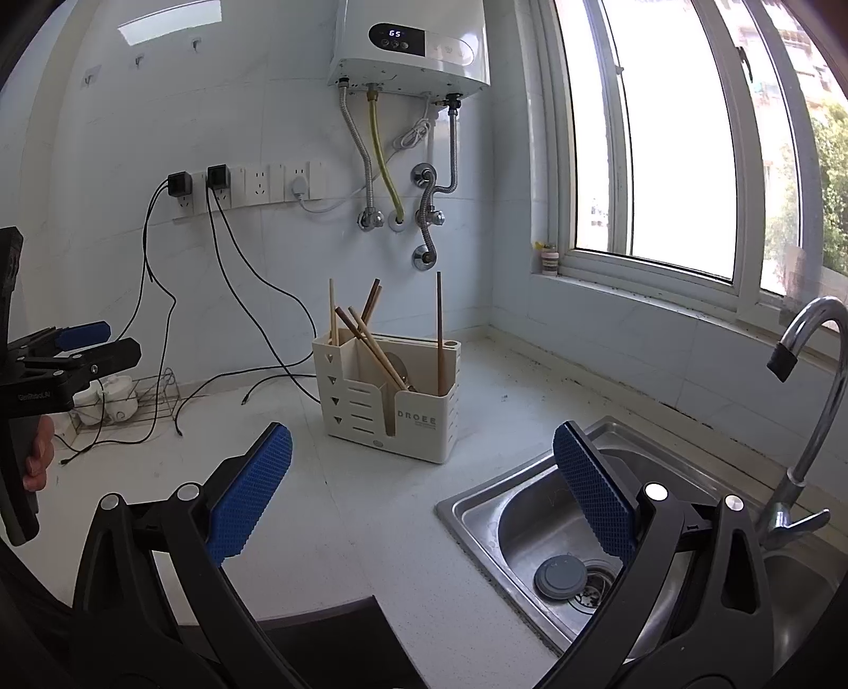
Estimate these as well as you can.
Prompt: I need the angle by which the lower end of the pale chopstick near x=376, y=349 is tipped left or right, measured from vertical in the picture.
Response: right by 34°

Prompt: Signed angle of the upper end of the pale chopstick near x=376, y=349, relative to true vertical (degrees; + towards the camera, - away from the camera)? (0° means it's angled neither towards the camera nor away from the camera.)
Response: -8

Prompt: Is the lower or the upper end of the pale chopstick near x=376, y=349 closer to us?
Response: upper

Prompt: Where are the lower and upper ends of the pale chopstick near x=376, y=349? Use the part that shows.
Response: x=405, y=391 and x=349, y=307

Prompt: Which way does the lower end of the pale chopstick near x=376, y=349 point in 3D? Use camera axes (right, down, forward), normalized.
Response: [0.52, 0.82, 0.26]

